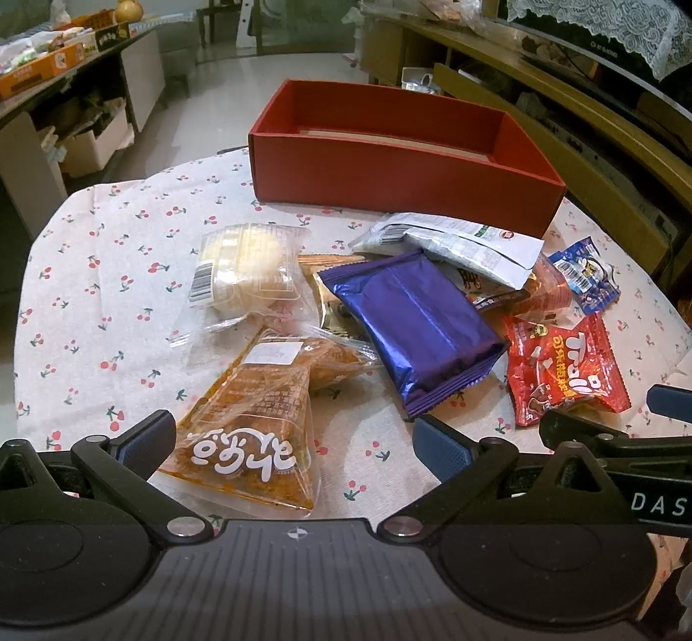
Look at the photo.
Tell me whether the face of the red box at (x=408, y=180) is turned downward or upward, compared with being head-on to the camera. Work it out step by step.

Normal (right, down, forward): (-0.04, 0.80, -0.60)
Result: down

